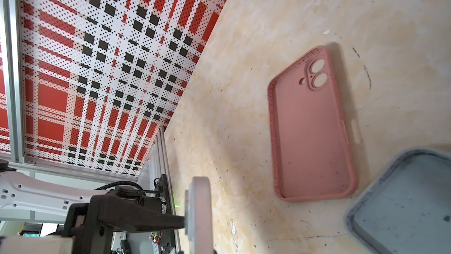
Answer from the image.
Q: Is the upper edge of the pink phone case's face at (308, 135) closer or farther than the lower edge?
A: Farther.
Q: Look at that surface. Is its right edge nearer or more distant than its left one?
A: Nearer.
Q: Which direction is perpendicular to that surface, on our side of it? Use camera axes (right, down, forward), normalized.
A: x=-0.76, y=-0.31, z=-0.57
